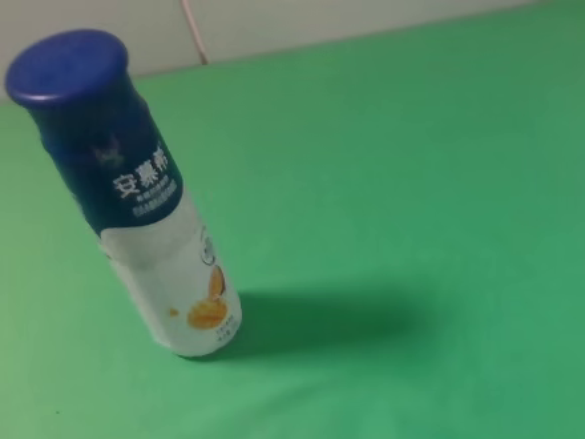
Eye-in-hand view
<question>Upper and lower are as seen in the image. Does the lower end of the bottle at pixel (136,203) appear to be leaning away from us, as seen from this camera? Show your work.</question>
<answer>Ends: lower (209,352); upper (54,35)
Axis, upper to lower (right, down, forward): (0.19, 0.70, 0.69)
Result: yes</answer>
